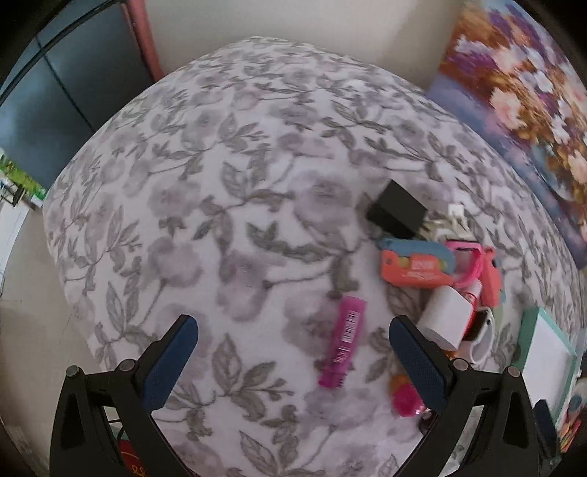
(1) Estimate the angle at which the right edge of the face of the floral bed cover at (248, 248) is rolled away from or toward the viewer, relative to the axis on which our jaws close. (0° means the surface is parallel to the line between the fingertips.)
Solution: 1 degree toward
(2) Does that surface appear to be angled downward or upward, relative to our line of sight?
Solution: up
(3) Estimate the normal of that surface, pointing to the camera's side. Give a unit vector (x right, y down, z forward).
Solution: [0.00, -0.37, -0.93]
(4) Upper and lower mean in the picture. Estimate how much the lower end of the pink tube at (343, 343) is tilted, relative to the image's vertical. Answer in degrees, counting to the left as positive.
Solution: 16
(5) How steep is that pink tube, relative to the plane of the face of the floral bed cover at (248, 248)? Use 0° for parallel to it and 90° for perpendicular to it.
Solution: 0 degrees
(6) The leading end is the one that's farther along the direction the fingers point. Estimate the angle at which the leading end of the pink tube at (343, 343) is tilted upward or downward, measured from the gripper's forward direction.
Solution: 56 degrees up
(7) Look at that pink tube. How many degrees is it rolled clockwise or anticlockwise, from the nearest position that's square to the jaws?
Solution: 20 degrees clockwise
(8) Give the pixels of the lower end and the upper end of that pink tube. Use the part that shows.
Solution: (328, 389) and (355, 296)
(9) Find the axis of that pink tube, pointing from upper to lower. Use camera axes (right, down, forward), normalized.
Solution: [-0.29, 0.88, -0.36]
